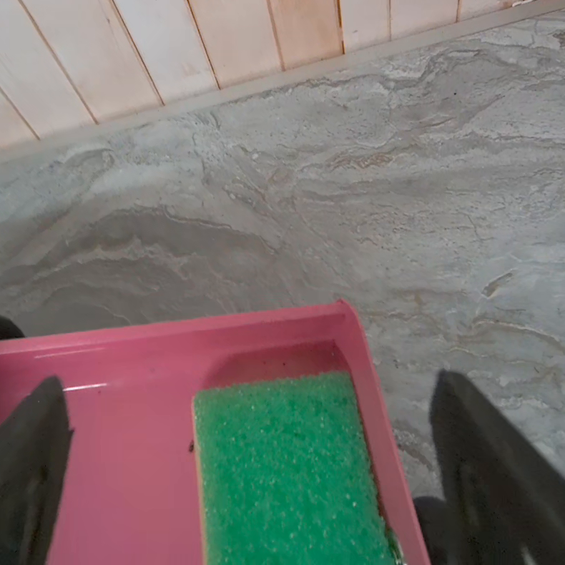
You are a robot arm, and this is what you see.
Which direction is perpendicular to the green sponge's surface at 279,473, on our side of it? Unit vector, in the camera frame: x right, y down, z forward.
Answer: [-0.03, -0.45, -0.89]
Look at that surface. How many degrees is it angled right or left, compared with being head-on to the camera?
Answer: Left by 2°
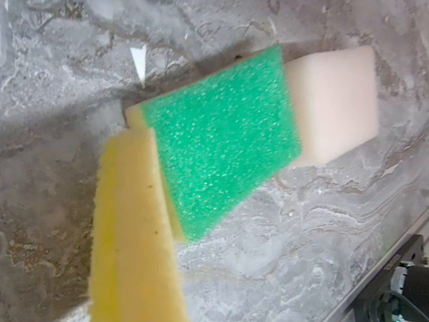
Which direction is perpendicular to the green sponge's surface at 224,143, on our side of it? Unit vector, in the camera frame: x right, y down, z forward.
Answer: [0.72, -0.08, -0.68]
